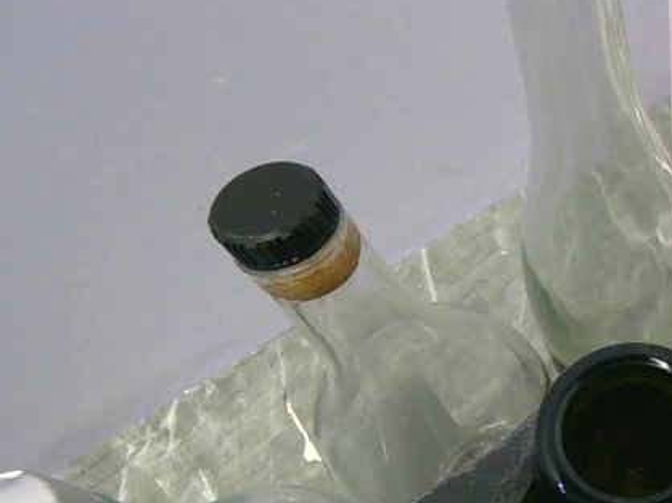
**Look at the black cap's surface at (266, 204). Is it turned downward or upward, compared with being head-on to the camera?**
up

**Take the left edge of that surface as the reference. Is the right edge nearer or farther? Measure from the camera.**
nearer

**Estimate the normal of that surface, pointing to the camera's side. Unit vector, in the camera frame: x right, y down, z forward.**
x=-0.31, y=-0.61, z=-0.73

